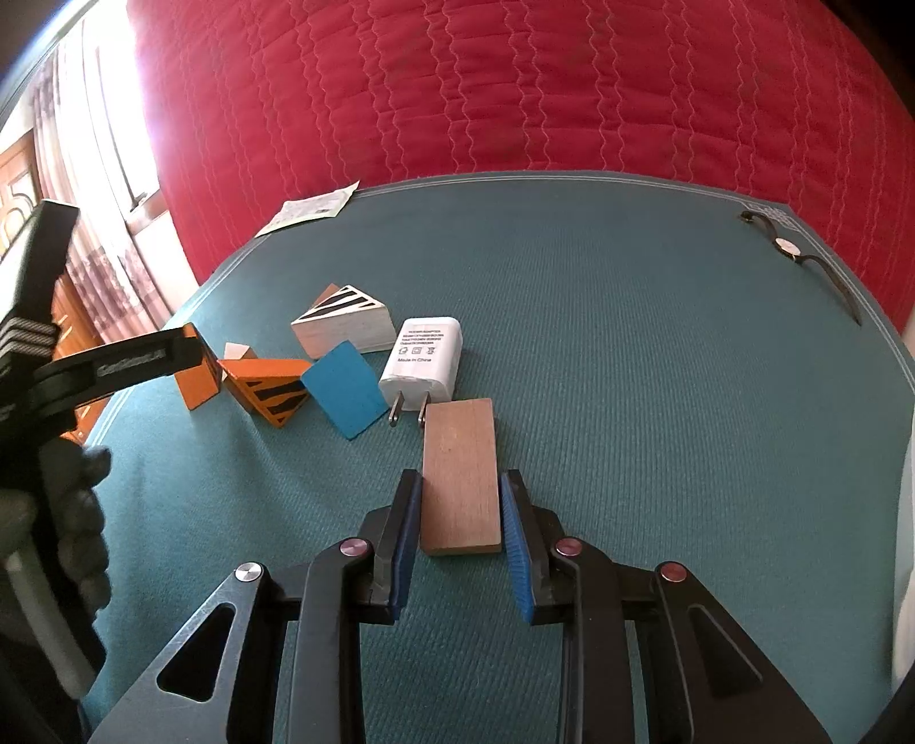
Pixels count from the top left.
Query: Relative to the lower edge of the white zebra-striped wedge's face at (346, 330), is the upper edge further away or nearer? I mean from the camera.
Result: Nearer
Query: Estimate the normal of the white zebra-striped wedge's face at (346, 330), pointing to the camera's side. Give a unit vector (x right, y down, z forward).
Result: x=-0.01, y=0.69, z=-0.72
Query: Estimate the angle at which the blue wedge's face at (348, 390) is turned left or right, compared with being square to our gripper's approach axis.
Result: 21 degrees right
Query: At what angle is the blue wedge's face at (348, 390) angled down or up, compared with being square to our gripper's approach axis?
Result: 22 degrees up
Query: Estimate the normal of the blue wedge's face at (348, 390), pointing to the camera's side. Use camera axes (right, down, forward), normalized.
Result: x=0.33, y=-0.16, z=-0.93
